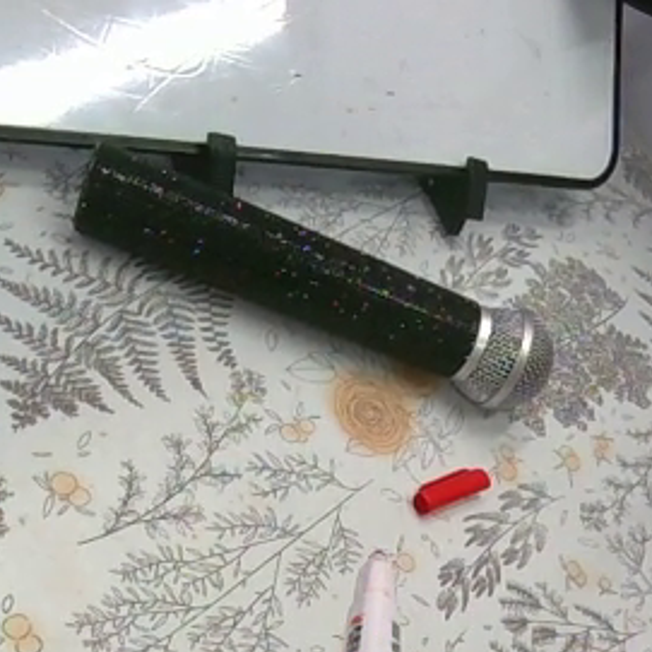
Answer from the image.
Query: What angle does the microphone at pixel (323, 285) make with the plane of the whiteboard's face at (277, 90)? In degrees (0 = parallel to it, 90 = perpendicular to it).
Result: 16°
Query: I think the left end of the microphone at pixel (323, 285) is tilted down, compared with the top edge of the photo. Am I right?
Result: no
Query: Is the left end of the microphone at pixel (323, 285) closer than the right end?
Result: yes
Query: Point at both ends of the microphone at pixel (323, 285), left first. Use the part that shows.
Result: (82, 187) and (547, 378)
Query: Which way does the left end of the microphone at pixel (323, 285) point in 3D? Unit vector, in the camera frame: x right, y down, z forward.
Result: x=-0.92, y=-0.35, z=-0.21
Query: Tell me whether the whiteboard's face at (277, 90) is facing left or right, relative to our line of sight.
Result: right
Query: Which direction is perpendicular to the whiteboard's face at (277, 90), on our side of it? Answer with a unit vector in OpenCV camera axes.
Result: x=0.51, y=-0.06, z=-0.86
